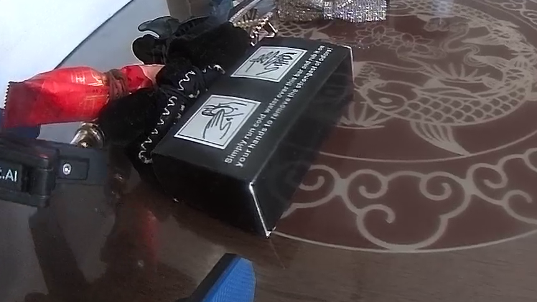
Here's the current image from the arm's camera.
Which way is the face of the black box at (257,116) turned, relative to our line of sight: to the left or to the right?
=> left
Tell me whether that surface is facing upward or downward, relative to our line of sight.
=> up
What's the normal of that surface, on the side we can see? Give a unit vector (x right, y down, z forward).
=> (-0.21, -0.70, -0.68)
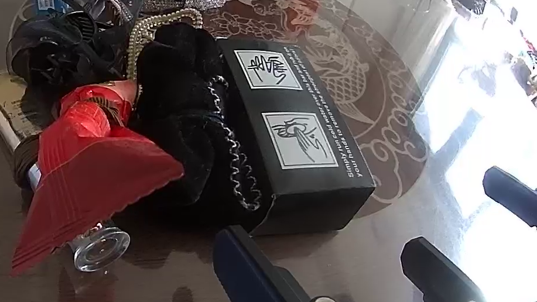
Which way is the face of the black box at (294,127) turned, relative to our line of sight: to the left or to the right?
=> right
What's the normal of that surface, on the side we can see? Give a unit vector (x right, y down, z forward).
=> (0.36, -0.62, -0.70)
